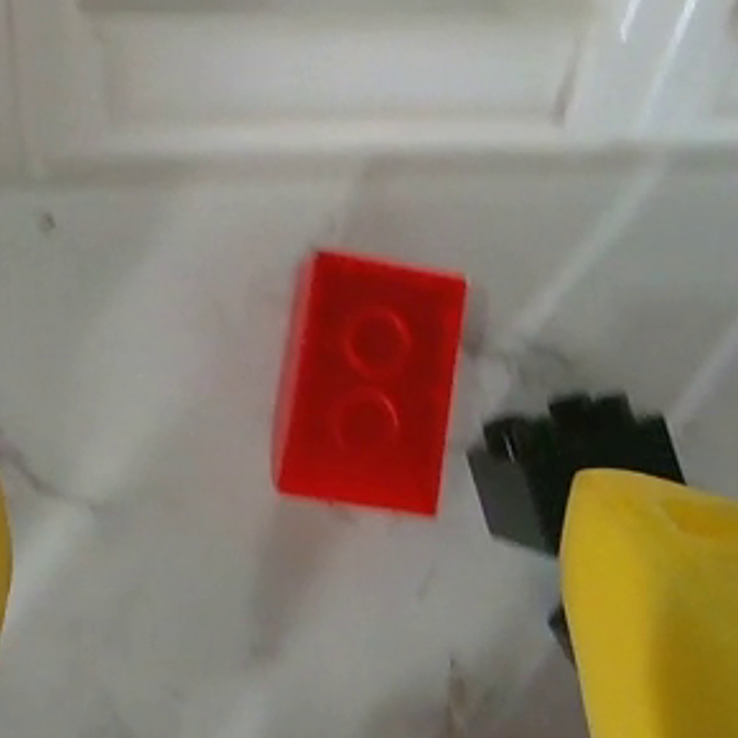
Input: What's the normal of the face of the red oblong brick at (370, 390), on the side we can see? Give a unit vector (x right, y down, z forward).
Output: x=0.32, y=-0.01, z=-0.95
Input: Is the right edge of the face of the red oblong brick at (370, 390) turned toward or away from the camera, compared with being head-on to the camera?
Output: Away
